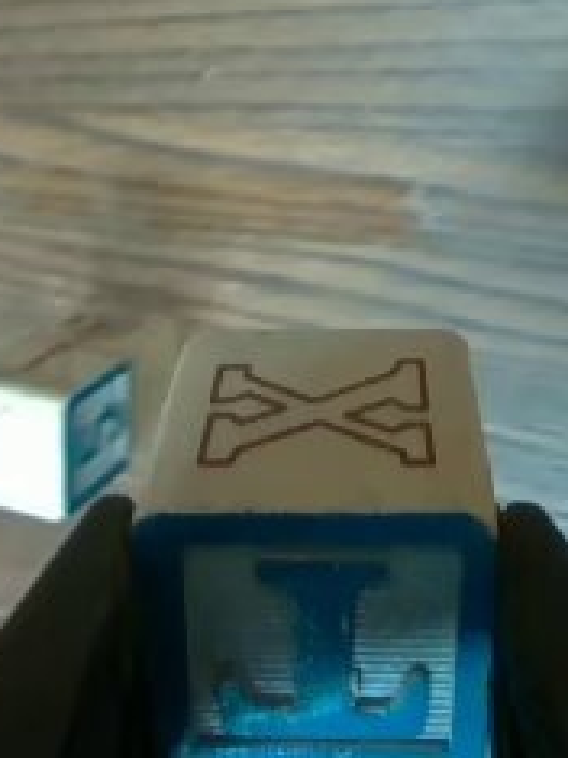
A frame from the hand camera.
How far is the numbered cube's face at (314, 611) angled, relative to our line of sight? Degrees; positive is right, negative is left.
-4
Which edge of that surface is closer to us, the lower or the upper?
The upper edge.
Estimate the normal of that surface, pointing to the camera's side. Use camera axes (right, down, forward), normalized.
x=-0.09, y=0.35, z=-0.93
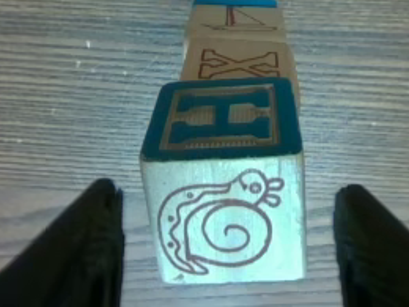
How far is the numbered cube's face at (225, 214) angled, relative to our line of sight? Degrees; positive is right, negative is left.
-2
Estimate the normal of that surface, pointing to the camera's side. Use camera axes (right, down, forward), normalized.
x=-0.07, y=0.56, z=-0.83
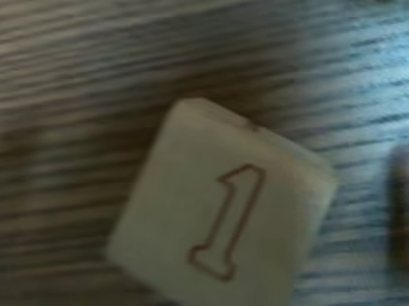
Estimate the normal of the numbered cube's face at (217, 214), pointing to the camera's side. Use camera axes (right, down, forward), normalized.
x=-0.19, y=0.07, z=-0.98
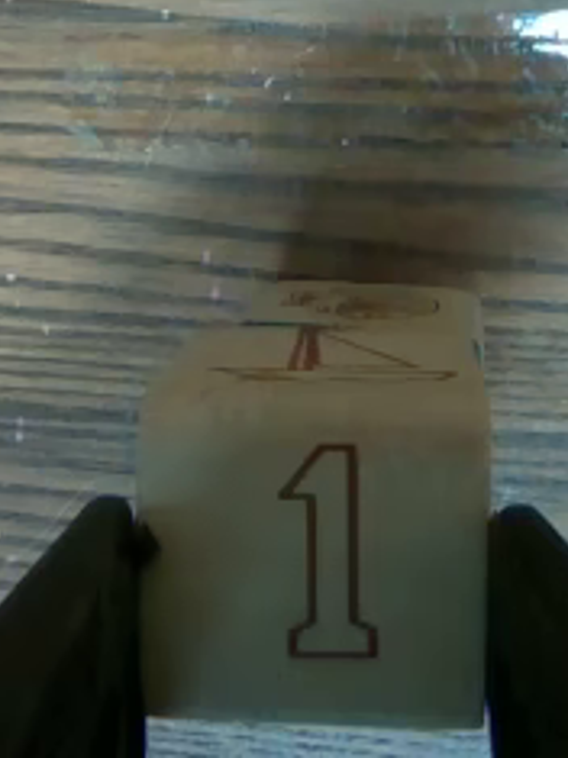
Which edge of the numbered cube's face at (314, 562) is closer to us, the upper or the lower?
The upper edge.
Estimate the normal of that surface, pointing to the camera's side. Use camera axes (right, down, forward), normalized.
x=-0.09, y=0.14, z=-0.99
